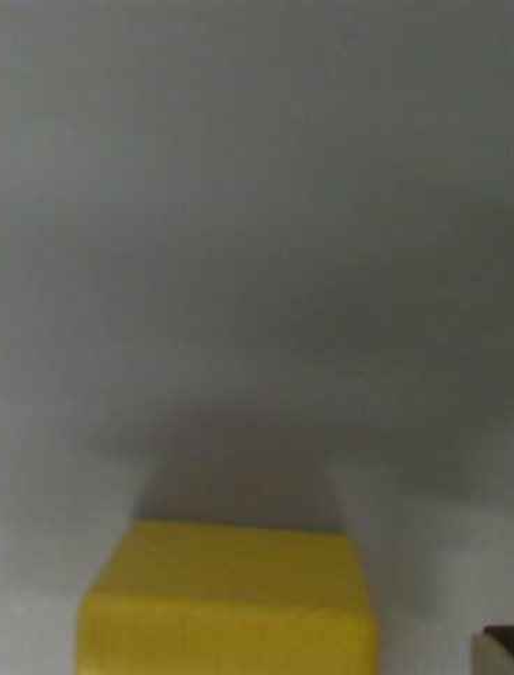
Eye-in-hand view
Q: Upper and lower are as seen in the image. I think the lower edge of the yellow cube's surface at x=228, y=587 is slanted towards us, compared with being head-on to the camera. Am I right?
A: yes
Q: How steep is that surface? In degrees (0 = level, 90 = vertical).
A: 90°
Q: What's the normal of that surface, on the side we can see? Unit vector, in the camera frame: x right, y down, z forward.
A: x=0.06, y=-0.99, z=-0.09
